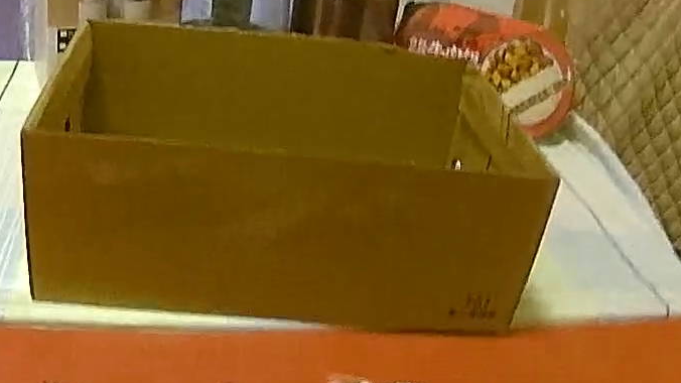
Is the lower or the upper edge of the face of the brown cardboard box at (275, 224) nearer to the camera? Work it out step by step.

Normal (right, down, forward): x=0.12, y=0.53, z=-0.84
Result: the upper edge

